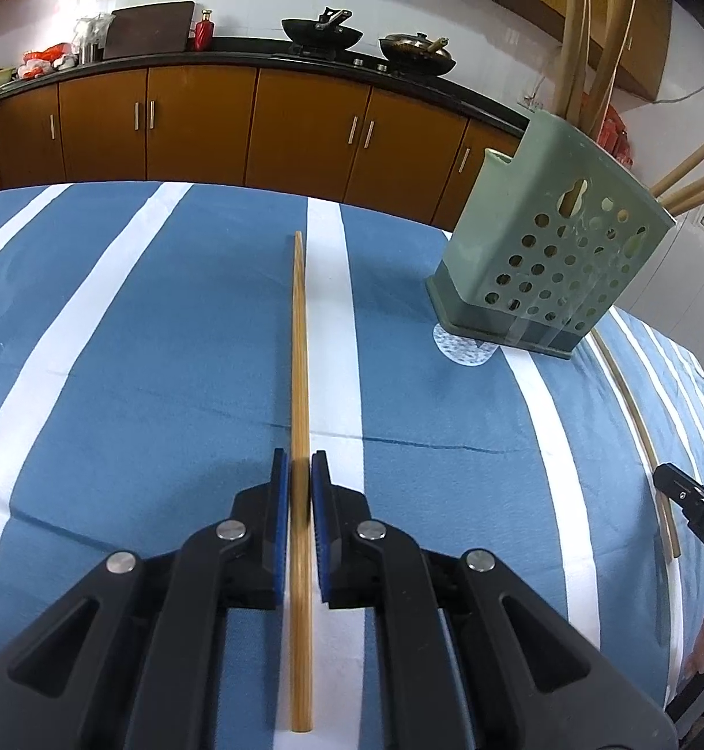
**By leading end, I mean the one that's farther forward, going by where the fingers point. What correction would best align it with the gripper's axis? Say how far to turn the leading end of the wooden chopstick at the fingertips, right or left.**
0°.

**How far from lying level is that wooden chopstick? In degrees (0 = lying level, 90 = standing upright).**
1°.

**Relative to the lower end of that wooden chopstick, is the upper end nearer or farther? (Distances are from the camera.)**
Farther.

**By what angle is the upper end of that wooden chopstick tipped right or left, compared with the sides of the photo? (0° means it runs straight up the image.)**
0°.

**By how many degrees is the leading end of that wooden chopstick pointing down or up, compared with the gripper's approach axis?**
Up by 37°.

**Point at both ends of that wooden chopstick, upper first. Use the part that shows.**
(298,231) and (301,733)

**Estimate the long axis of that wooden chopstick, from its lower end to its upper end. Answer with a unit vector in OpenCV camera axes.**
(-0.09, -0.79, 0.61)

